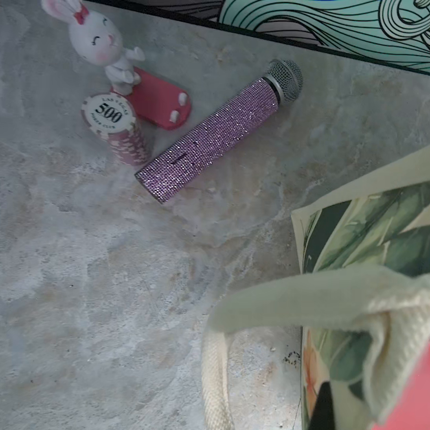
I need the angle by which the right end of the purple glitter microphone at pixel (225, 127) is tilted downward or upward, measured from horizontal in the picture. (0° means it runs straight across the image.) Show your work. Ends: right (297, 66); left (148, 191)
Result: Upward by 40°
